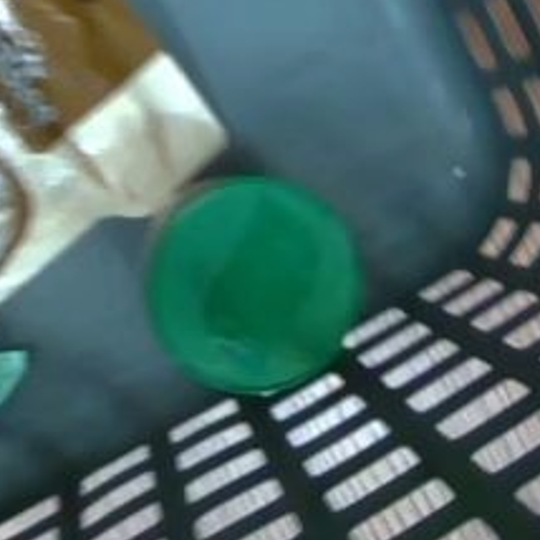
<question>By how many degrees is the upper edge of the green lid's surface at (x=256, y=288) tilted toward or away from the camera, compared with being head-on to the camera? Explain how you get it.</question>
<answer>Normal (right, down, forward): (0.11, 0.11, -0.99)
Result: 8° toward the camera</answer>
